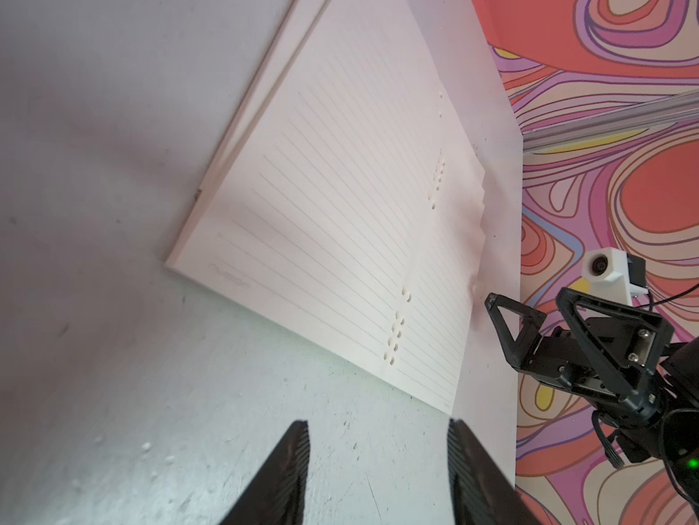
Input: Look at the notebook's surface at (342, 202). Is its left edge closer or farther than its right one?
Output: Closer
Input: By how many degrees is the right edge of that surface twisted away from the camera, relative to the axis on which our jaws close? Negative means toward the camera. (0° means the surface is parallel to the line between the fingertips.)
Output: 53
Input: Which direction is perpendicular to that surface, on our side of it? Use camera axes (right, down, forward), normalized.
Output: [0.74, -0.02, -0.67]
